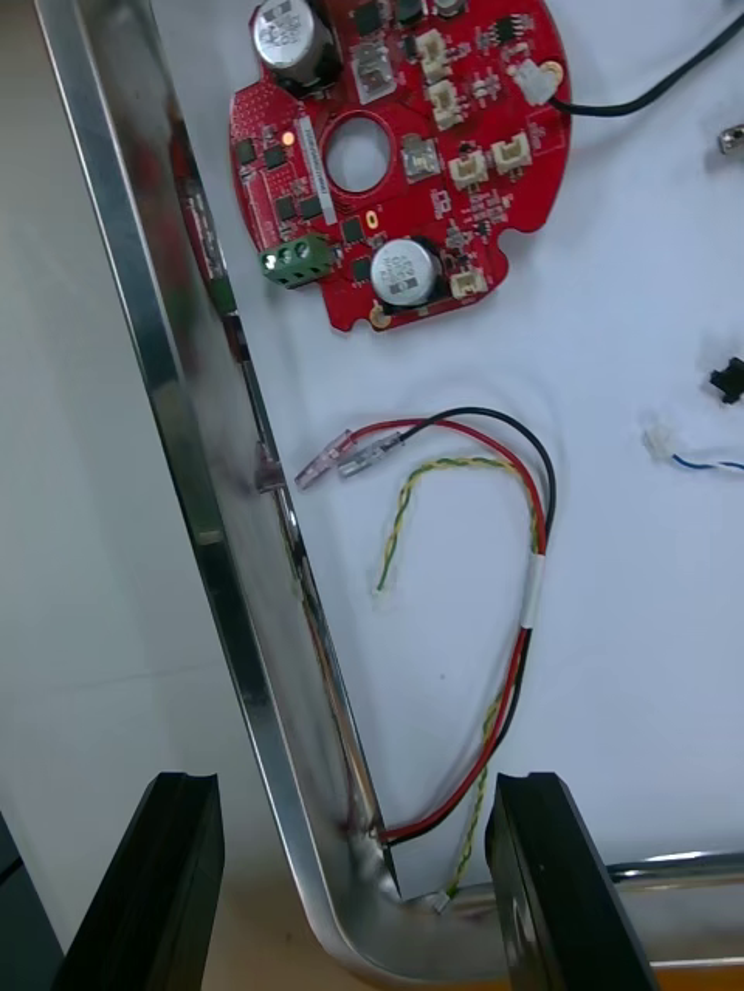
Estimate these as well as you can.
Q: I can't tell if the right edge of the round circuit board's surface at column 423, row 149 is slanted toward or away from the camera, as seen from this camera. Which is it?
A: Toward
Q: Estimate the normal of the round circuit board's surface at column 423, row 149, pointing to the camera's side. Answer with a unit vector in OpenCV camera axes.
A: (-0.28, 0.28, -0.92)
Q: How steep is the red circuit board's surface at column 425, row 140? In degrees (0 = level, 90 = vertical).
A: 10 deg
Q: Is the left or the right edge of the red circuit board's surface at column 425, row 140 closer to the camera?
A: Right
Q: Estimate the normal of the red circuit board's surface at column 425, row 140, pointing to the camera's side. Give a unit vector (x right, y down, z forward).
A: (-0.28, 0.28, -0.92)
